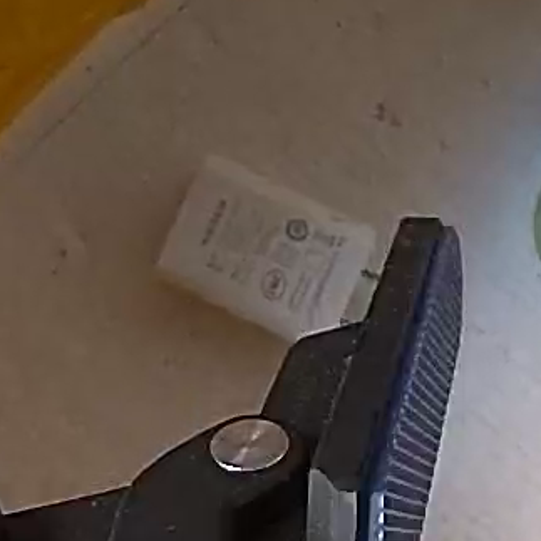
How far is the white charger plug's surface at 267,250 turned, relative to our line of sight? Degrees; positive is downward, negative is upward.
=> -6
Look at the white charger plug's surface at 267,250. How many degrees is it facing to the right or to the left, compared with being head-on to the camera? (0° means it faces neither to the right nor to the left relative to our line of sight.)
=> To the right by 3 degrees
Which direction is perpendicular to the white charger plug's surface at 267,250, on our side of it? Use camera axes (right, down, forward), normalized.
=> (0.06, -0.08, -0.99)
